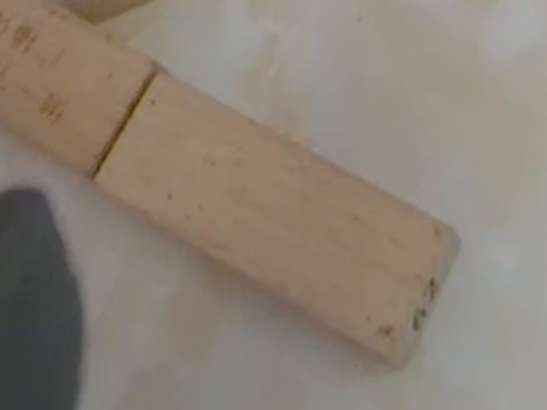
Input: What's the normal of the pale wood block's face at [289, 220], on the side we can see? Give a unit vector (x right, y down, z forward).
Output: [-0.30, -0.18, -0.94]
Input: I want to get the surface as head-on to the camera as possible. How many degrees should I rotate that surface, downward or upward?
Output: Turn it downward by 10 degrees.
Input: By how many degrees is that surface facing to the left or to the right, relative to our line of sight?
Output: To the left by 17 degrees.
